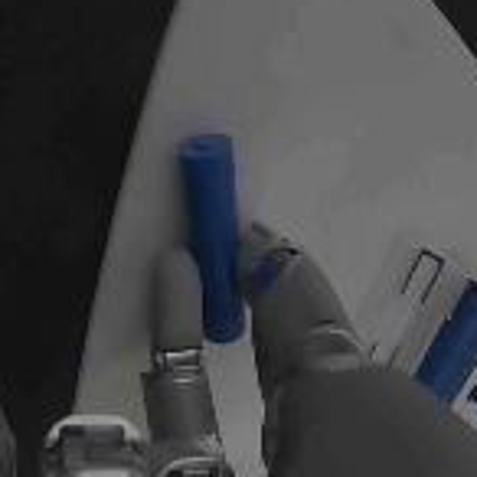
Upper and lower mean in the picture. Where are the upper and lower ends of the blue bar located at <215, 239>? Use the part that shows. <203, 135> and <227, 342>
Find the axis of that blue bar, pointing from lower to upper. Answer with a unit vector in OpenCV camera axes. (-0.08, -0.84, -0.54)
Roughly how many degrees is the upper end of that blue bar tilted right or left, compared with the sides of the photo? Left by 6°.
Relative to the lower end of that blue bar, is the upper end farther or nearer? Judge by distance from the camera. Nearer.
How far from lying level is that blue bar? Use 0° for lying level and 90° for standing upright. 4°.
